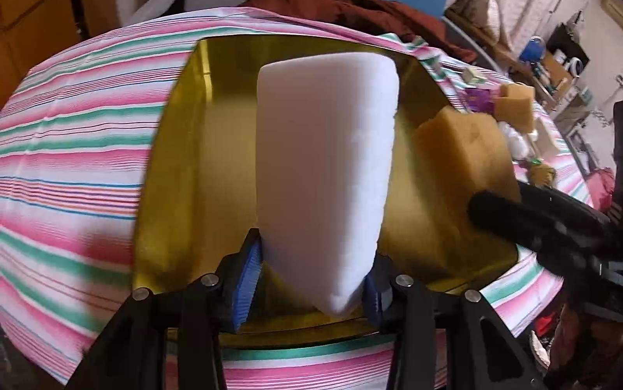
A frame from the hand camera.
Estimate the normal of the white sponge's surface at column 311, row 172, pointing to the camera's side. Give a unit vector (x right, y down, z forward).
(-0.77, 0.18, -0.61)

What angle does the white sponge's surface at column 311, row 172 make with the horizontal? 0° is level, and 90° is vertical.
71°

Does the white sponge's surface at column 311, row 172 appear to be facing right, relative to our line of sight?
nope

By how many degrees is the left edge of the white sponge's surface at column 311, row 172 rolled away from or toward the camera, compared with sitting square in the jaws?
53° away

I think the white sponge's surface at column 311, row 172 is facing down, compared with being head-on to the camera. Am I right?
yep

